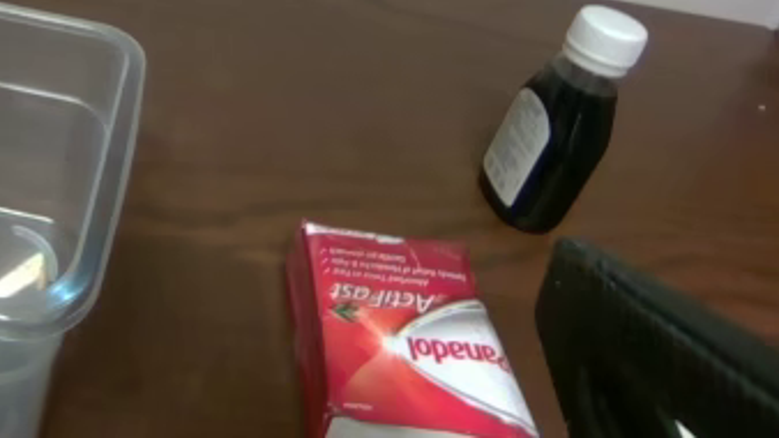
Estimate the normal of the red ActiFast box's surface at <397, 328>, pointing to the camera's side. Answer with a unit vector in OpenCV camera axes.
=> x=0.31, y=-0.68, z=-0.66
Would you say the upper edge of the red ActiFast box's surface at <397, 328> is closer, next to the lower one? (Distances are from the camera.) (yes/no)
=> No
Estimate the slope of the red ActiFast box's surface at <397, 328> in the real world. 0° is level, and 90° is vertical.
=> 2 degrees
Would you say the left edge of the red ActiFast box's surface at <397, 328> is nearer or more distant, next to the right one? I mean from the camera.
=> Nearer
